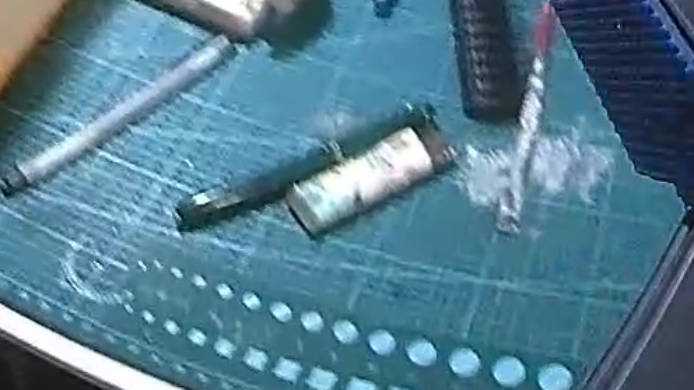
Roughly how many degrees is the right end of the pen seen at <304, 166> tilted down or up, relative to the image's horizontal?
26 degrees up

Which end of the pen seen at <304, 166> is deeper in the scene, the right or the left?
right

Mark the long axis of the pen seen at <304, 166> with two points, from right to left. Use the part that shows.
<428, 101> and <176, 222>

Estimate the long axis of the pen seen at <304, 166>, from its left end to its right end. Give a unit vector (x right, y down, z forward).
x=0.80, y=-0.45, z=0.40

